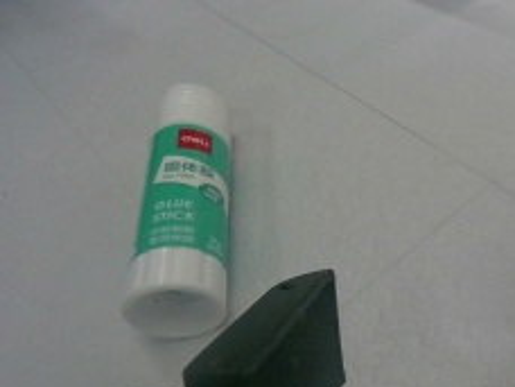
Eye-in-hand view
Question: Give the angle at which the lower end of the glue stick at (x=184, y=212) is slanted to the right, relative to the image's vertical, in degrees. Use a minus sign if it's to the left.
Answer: -6

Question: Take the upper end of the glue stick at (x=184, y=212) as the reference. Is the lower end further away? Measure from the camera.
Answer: No

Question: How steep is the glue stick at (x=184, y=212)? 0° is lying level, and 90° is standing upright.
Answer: 3°

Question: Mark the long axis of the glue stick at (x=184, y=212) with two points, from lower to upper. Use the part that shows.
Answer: (x=172, y=336) and (x=197, y=85)

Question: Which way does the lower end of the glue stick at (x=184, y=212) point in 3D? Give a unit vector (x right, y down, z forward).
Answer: [-0.02, 0.74, -0.68]

